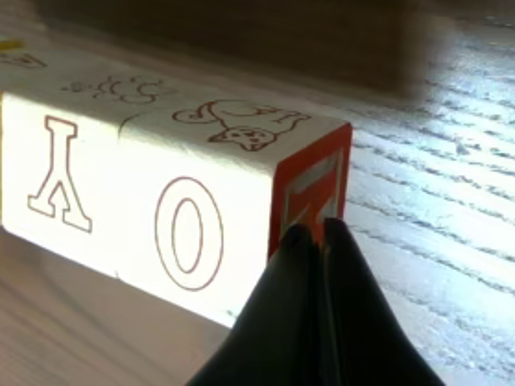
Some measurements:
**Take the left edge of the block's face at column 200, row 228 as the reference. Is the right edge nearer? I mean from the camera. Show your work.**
Normal (right, down, forward): (-0.48, 0.34, -0.81)
Result: Yes

